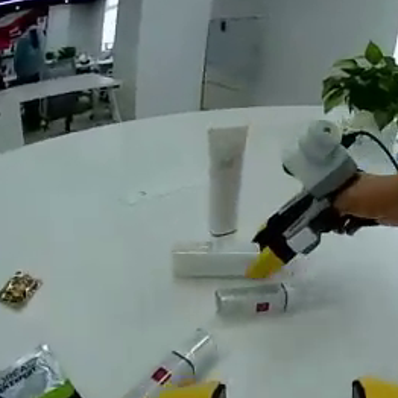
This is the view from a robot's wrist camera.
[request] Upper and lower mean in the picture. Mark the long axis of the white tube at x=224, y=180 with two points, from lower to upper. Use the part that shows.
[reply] x=222, y=236 and x=228, y=125
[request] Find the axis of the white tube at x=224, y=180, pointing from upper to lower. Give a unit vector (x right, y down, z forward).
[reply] (-0.01, 0.93, 0.36)
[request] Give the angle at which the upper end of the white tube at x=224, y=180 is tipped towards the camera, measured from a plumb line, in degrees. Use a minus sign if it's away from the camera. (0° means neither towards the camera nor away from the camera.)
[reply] -6
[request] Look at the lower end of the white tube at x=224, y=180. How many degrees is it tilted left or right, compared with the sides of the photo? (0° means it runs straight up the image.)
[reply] 3° left
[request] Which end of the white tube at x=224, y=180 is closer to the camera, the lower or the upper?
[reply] upper
